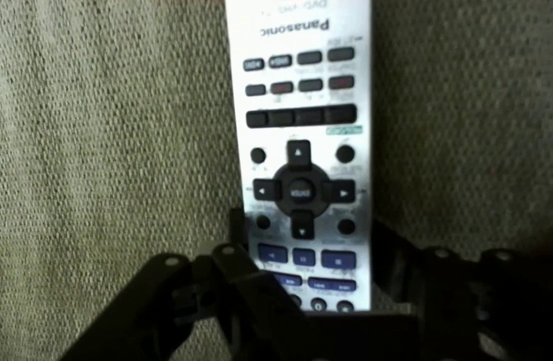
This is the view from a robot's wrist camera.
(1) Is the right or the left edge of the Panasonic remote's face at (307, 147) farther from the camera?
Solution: Left.
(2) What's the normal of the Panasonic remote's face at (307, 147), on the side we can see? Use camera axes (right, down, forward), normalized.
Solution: [-0.26, 0.21, -0.94]
